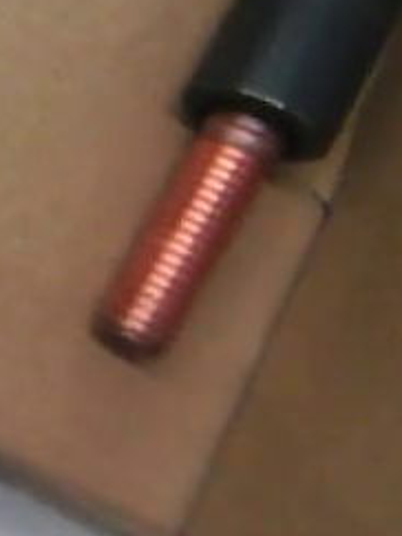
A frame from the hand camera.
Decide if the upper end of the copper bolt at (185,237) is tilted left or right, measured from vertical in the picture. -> right
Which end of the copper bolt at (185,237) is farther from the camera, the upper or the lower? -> the upper end
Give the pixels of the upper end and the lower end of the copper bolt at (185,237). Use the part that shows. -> (254,118) and (118,353)
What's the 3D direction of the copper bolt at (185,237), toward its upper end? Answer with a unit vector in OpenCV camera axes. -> (0.46, -0.86, 0.21)
